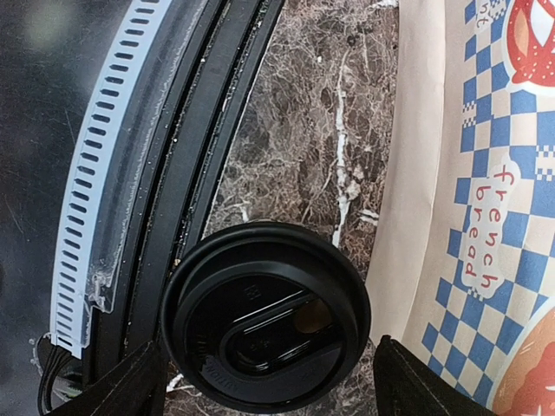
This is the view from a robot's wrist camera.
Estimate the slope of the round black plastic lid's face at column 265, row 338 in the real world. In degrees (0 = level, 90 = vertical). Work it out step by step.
Normal (right, down, forward): x=0.08, y=0.13, z=-0.99
Up: x=0.06, y=0.11, z=-0.99
Result: 2°
